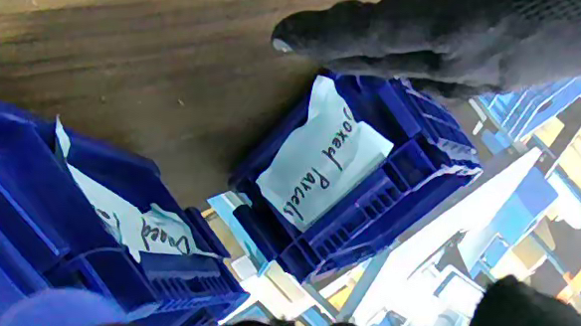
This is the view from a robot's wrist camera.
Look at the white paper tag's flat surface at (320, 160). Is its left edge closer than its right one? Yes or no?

No

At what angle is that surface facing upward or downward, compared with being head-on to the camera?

Downward by 9 degrees

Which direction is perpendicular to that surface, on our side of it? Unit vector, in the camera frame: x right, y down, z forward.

(-0.42, 0.15, -0.89)

